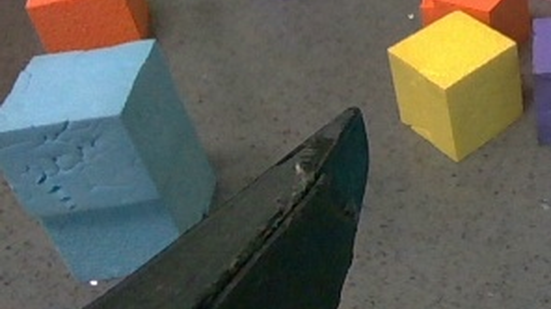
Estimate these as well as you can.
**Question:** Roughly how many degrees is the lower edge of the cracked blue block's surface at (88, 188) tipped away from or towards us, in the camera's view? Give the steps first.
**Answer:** Normal (right, down, forward): (-0.11, 0.73, -0.68)
Result: away by 50°

